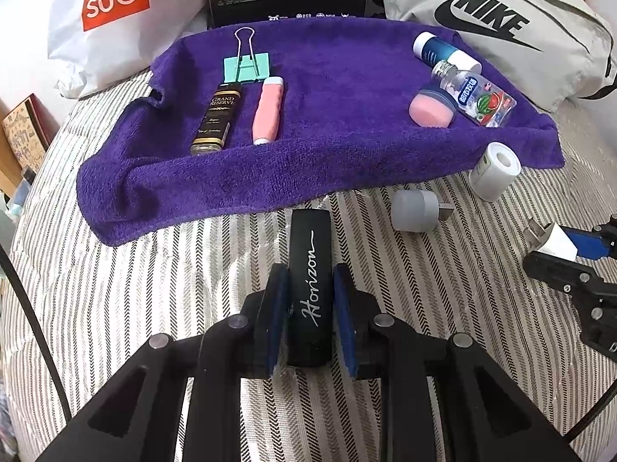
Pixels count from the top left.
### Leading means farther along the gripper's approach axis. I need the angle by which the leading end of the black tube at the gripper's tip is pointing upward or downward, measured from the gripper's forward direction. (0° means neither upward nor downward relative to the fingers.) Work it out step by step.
Ends: upper [312, 208]; lower [311, 368]
Axis, lower to upper (right, down, forward): x=0.01, y=-0.92, z=0.40
Fingers: x=-0.01, y=-0.36, z=0.93
Result: 45° up

